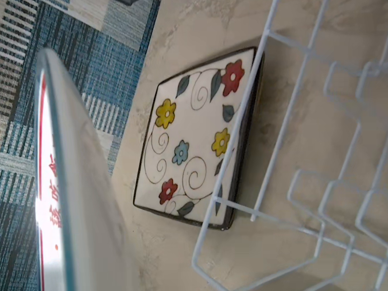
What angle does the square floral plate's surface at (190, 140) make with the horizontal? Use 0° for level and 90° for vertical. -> 1 degree
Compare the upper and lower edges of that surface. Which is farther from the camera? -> upper
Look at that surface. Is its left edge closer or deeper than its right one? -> deeper
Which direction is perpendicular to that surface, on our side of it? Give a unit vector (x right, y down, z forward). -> [-0.72, -0.27, -0.64]
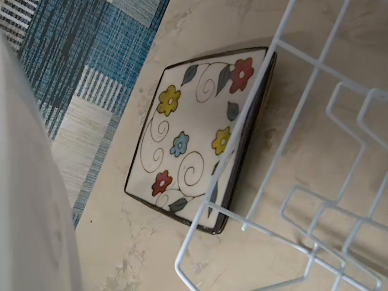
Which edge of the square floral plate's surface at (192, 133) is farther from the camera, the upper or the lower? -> upper
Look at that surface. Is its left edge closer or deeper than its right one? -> deeper
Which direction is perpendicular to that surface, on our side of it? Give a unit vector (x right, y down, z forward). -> [-0.70, -0.32, -0.64]
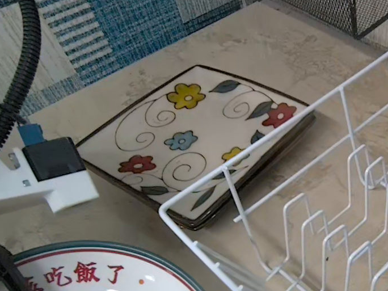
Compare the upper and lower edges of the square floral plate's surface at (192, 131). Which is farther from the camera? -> upper
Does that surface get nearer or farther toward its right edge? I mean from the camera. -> nearer
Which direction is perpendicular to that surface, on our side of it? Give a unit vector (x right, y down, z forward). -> [-0.30, -0.76, -0.58]
